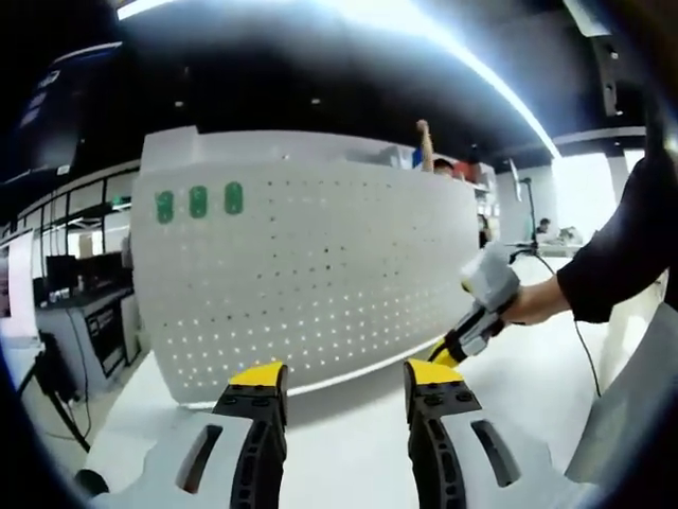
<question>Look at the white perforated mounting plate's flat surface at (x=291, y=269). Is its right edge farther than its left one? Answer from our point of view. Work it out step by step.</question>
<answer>Normal (right, down, forward): x=0.41, y=0.03, z=-0.91
Result: yes</answer>
